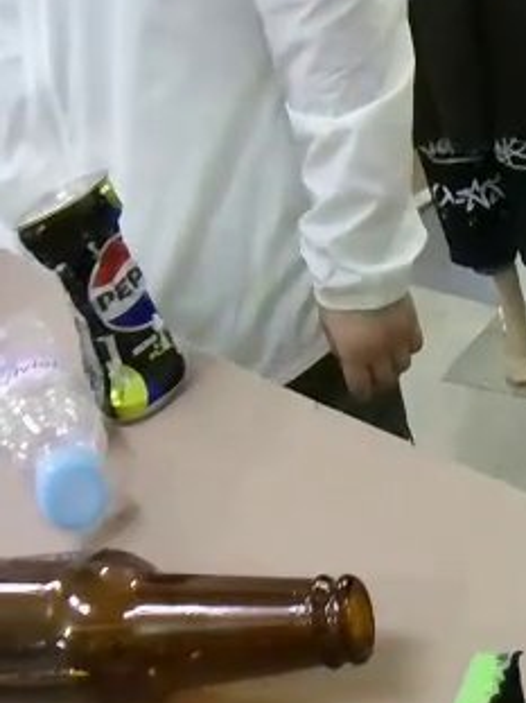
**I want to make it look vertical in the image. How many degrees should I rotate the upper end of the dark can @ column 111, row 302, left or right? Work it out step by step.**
Ends: upper column 65, row 194; lower column 164, row 407
Result: turn it right by 25°

